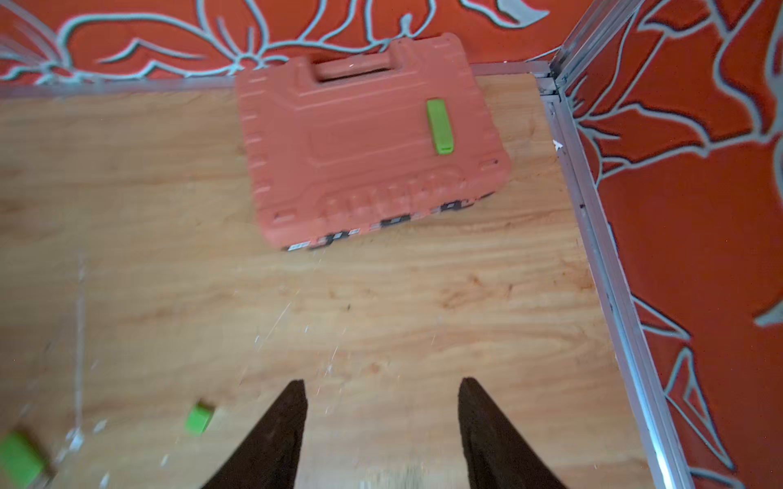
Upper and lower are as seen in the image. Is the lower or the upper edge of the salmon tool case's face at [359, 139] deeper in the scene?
Upper
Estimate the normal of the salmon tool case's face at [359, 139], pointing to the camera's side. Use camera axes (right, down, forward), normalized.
[0.09, -0.25, -0.96]
